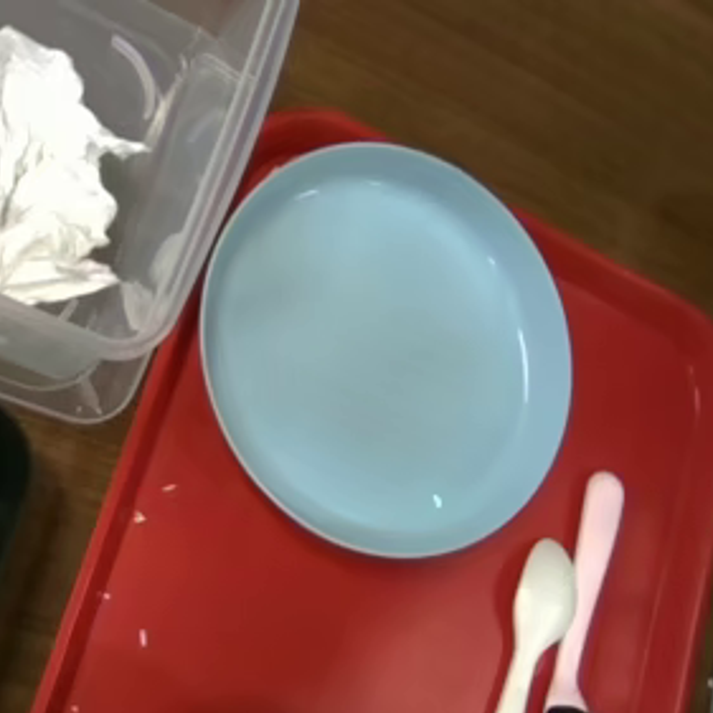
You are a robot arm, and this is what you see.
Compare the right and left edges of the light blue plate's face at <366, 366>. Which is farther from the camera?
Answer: Right.
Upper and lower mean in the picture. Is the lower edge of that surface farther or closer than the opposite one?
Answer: Closer.
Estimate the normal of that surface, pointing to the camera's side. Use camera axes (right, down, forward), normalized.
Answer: (0.50, -0.21, -0.84)
